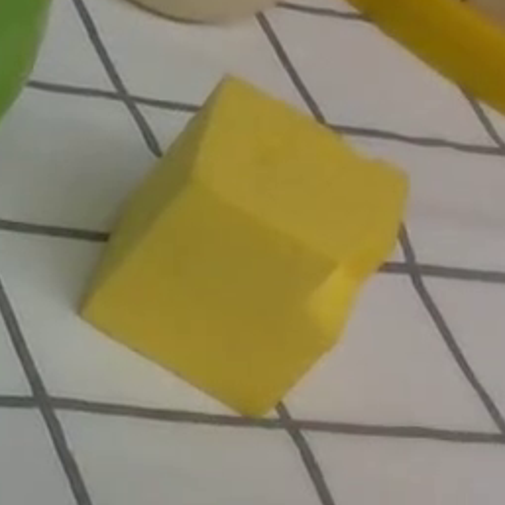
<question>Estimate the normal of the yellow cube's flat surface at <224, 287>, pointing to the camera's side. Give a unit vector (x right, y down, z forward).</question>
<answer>[-0.12, 0.53, -0.84]</answer>
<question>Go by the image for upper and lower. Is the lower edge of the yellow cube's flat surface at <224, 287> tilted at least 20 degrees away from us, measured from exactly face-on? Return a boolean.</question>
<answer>true</answer>
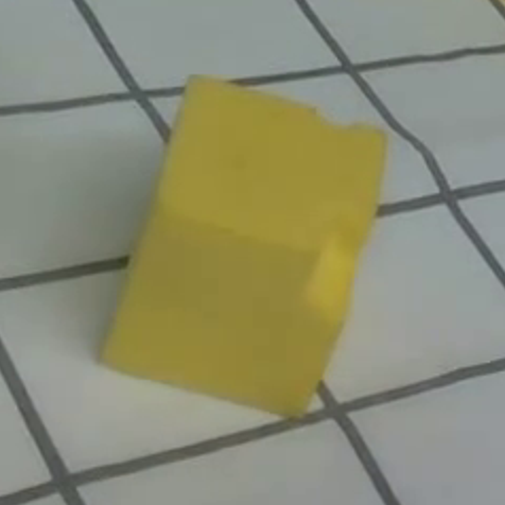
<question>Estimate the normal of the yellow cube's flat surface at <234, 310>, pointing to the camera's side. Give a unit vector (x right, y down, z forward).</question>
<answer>[-0.11, 0.64, -0.76]</answer>
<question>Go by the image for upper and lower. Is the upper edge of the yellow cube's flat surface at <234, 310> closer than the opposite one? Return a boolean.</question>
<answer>true</answer>
